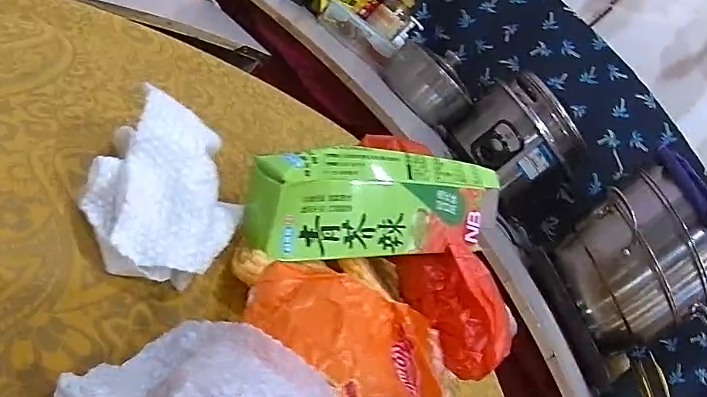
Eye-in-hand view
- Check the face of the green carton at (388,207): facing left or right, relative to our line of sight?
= right
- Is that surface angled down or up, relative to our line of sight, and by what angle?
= 5 deg down
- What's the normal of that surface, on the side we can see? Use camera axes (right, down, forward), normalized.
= x=0.57, y=0.05, z=-0.82
